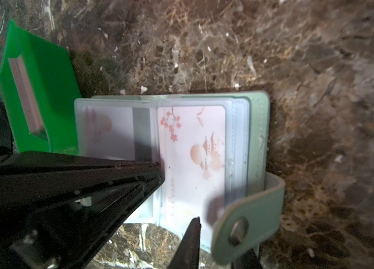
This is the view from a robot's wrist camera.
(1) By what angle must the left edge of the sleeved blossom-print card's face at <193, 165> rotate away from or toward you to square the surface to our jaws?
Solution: turn it toward me by 29°
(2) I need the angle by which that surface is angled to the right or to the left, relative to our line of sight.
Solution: left by 37°
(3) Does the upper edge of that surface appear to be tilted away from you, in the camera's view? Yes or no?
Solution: no
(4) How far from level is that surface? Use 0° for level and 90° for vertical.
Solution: 2°
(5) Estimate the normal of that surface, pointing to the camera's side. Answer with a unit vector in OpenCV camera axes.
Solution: (-0.62, 0.11, -0.78)
